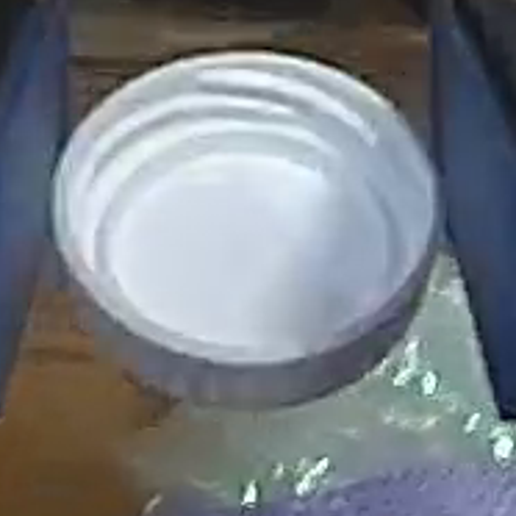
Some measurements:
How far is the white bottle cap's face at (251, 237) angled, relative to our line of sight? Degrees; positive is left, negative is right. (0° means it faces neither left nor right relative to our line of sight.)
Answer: 0
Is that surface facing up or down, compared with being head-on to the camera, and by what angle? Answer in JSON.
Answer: {"direction": "up", "degrees": 7}
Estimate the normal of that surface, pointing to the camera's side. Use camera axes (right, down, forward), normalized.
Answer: [0.01, -0.12, -0.99]
